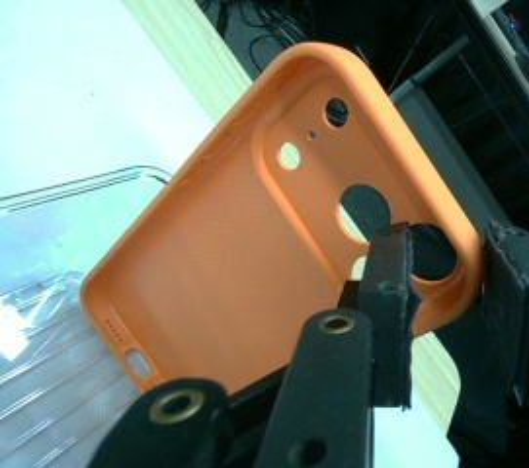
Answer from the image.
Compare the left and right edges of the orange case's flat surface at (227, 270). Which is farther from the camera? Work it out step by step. Normal (right, down, forward): x=-0.58, y=0.28, z=-0.77
Result: left
